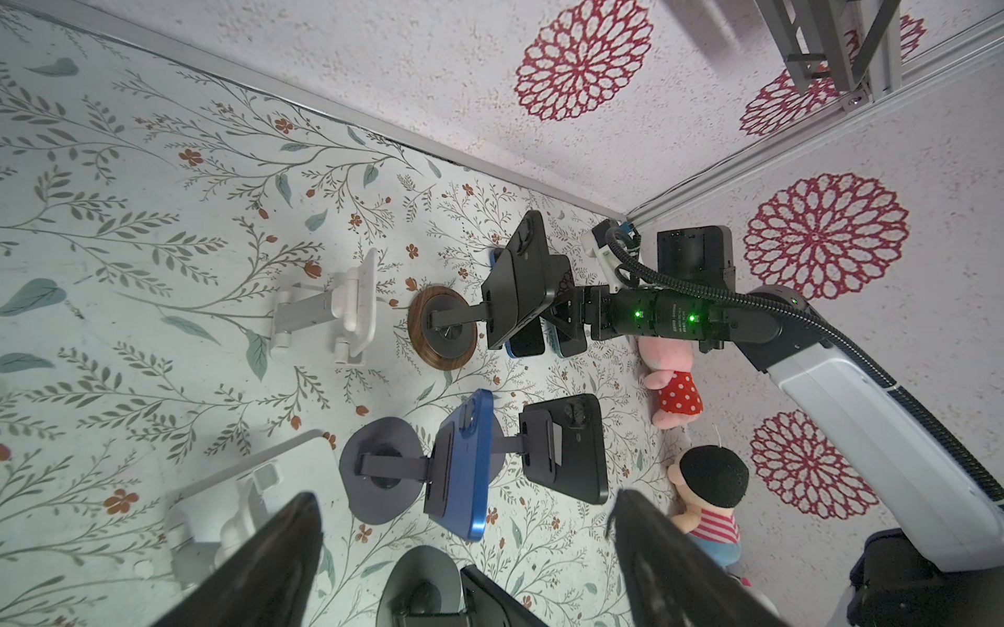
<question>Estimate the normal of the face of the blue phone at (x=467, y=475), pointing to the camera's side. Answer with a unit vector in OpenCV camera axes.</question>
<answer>(-0.93, -0.20, -0.30)</answer>
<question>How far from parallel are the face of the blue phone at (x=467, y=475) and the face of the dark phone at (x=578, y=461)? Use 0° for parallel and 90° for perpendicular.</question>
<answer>8°</answer>
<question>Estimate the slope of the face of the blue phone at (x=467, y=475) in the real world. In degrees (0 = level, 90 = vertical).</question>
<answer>69°</answer>
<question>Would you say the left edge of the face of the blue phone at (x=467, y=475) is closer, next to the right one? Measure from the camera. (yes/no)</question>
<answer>no</answer>
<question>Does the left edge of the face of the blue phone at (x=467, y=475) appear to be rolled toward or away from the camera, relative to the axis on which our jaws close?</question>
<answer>away</answer>
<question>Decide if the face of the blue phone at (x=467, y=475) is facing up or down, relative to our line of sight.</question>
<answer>up</answer>
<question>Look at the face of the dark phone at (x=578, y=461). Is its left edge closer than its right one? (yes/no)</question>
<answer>no</answer>
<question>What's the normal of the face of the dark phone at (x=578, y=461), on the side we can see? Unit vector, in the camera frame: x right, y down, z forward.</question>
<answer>(-0.95, -0.06, -0.30)</answer>
